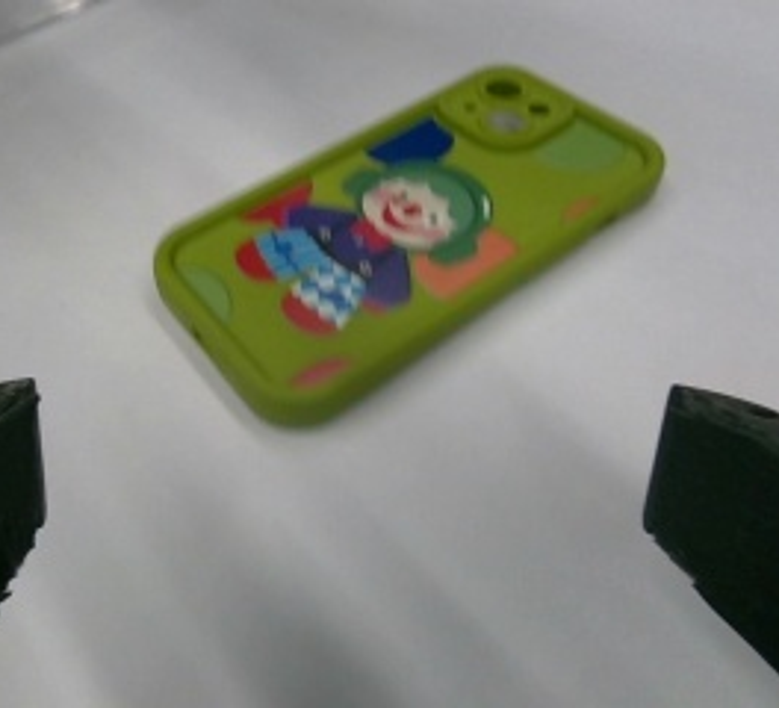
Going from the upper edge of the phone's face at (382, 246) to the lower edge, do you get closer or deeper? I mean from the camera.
Closer
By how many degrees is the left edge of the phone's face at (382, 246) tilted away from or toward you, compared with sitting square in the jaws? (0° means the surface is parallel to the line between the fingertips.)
Away from me by 5°
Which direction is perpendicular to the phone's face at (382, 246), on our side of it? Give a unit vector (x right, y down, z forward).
x=0.06, y=-0.57, z=-0.82
